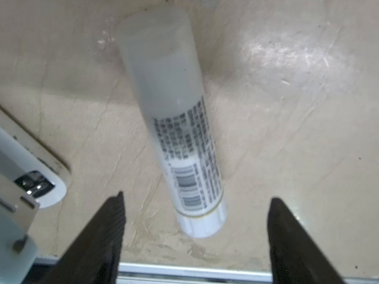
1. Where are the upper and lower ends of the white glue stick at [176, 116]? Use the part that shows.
[146, 10] and [209, 235]
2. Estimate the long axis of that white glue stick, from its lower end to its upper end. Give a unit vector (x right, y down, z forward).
[-0.22, -0.72, -0.66]
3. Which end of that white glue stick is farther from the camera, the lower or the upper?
The lower end.
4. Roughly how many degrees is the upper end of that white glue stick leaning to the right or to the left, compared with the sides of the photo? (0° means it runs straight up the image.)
To the left by 16 deg.
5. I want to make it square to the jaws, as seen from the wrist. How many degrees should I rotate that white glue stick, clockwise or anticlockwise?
Turn it clockwise by 12 deg.
